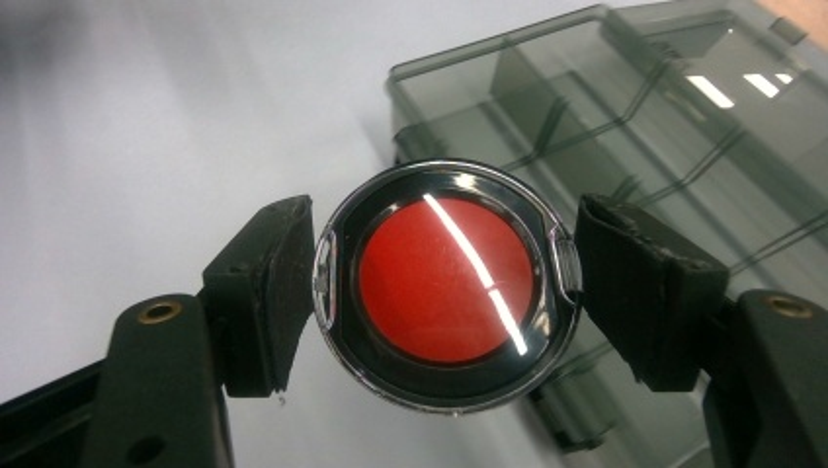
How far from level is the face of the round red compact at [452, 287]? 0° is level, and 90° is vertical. 14 deg
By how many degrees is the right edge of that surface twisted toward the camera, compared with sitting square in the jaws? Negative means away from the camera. 1
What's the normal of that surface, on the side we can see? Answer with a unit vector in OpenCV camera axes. x=-0.01, y=-0.26, z=-0.97
